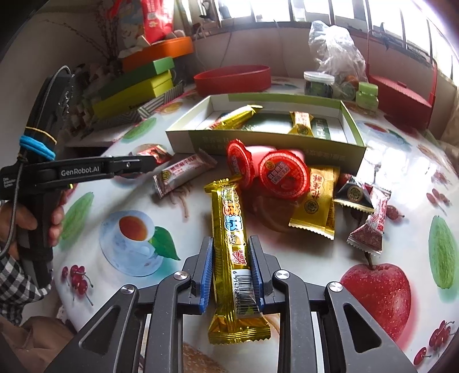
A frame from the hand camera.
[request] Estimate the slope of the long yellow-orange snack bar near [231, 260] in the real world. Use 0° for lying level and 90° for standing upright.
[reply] 2 deg.
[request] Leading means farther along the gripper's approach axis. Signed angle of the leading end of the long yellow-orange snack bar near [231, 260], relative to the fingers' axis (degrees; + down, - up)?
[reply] -36
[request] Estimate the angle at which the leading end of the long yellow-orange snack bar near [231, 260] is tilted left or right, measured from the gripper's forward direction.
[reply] Left by 5 deg.
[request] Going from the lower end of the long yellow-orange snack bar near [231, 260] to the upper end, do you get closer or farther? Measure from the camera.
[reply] Farther.
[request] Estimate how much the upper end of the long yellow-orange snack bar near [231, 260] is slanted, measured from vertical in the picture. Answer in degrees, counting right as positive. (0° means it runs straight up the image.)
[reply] -5
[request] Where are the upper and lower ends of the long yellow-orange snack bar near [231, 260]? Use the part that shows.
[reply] [224, 177] and [238, 342]
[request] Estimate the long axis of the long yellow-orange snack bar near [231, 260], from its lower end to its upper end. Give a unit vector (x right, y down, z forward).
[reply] (-0.08, -0.74, 0.67)
